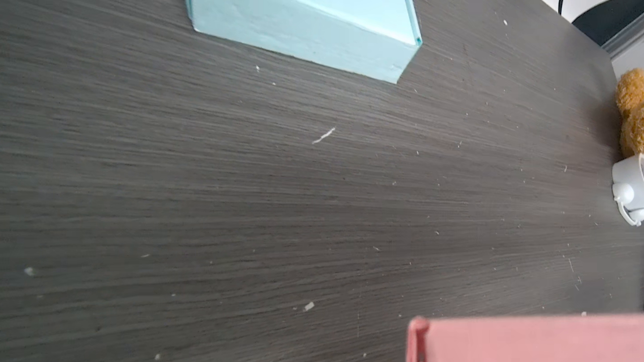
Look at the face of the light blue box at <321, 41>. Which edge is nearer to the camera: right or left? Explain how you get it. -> Normal (right, down, forward): [0.15, 0.88, -0.45]
Result: Left.
